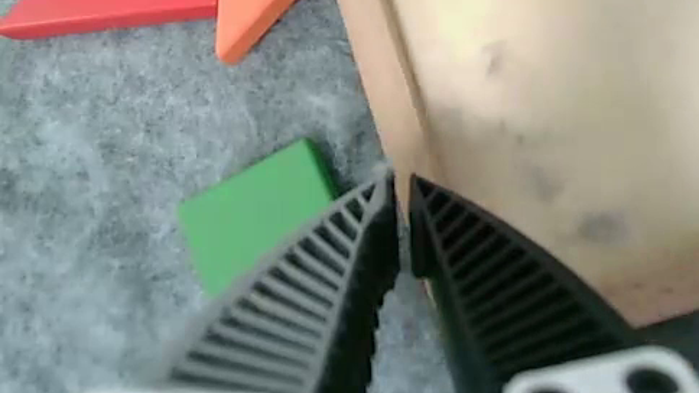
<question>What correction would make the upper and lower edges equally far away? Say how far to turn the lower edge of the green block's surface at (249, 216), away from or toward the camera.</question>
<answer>Turn it 2 degrees away from the camera.</answer>
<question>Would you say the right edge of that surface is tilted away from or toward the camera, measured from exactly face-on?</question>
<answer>Toward.</answer>
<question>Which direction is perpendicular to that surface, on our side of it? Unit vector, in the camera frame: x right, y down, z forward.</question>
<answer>[-0.34, -0.05, -0.94]</answer>
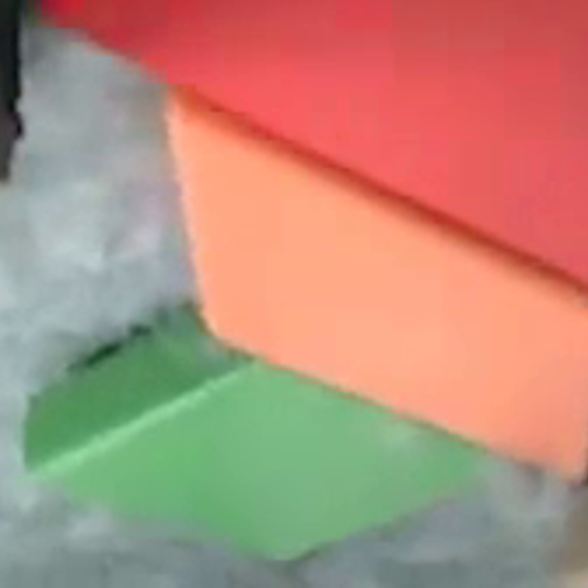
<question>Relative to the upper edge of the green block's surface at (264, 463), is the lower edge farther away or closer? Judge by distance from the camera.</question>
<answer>Farther away.</answer>
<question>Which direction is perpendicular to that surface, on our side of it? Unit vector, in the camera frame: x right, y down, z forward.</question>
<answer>[0.07, 0.89, -0.46]</answer>
